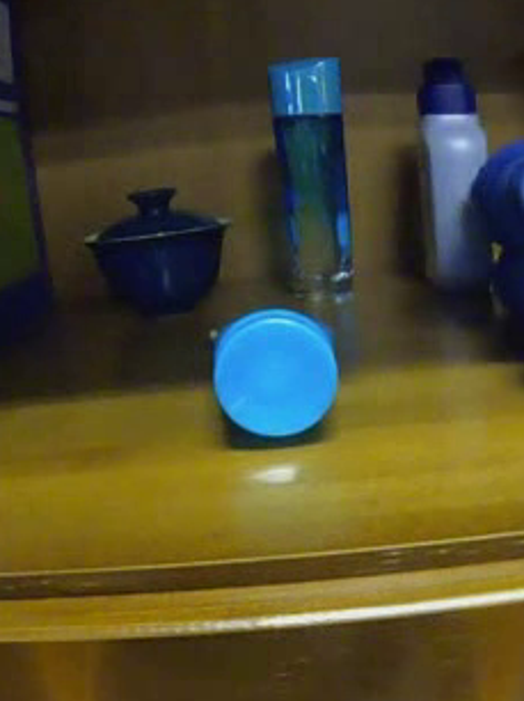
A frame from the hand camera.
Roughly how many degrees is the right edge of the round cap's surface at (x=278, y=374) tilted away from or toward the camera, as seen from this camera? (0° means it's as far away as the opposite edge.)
0 deg
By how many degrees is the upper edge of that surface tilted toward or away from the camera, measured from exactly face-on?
Toward the camera by 6 deg
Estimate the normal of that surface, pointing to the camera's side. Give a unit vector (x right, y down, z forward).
x=-0.02, y=0.07, z=-1.00
